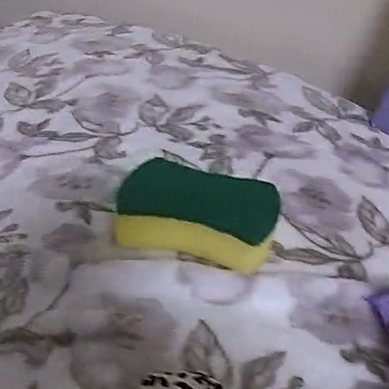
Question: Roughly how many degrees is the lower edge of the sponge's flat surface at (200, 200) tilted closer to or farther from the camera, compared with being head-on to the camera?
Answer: closer to the camera by 54 degrees

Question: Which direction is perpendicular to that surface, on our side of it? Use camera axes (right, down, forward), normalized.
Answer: x=0.12, y=-0.81, z=-0.58

